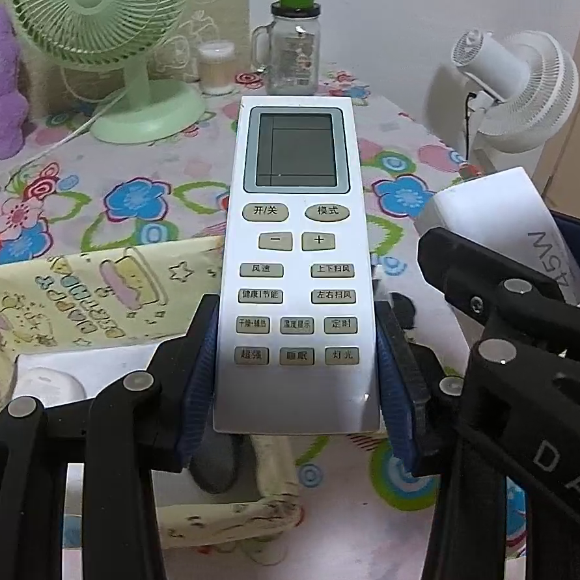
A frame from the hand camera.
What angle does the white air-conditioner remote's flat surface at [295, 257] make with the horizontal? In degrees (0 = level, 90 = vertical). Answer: 18 deg.
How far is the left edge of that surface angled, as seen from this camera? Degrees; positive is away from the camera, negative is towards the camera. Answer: -2
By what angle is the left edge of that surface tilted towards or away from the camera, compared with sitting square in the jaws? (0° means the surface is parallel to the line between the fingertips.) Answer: 0 deg.
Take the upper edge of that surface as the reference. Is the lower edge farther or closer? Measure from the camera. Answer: Closer.
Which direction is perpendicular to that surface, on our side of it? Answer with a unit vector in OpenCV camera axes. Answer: [0.02, -0.34, -0.94]
